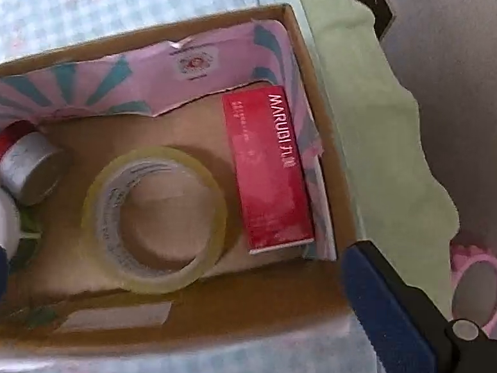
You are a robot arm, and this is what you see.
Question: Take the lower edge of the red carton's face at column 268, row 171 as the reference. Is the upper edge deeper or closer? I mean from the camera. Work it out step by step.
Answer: Normal (right, down, forward): x=-0.03, y=-0.12, z=-0.99
Result: deeper

